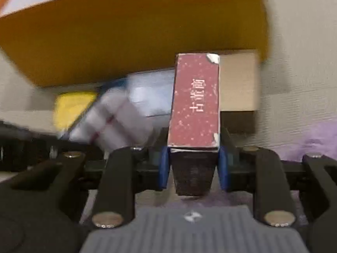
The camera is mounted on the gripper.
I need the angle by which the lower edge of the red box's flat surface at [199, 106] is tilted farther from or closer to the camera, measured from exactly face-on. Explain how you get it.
Normal (right, down, forward): [-0.12, -0.45, -0.89]
Result: 30° closer
